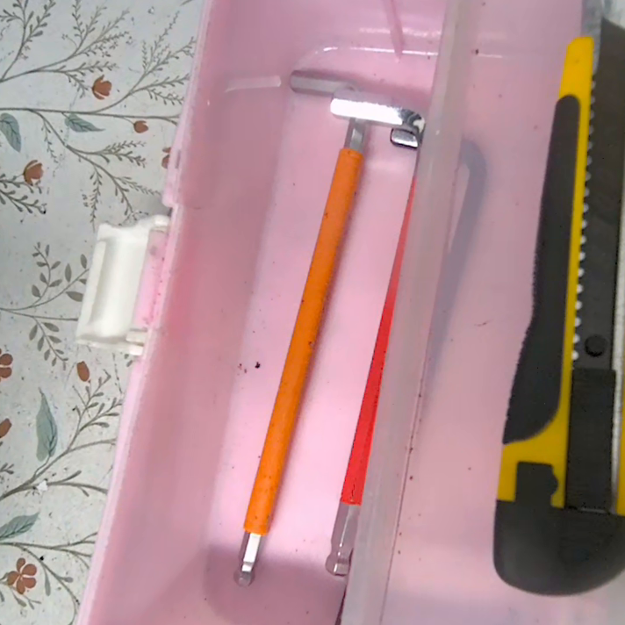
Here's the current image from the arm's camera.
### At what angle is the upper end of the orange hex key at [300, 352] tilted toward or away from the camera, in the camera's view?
3 deg away from the camera.

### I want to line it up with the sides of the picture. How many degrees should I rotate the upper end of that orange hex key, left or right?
Turn it 15 deg left.

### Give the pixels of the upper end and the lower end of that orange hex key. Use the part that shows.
[360, 121] and [240, 584]

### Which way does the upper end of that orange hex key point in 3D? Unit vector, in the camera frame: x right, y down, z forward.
(0.27, -0.96, 0.11)

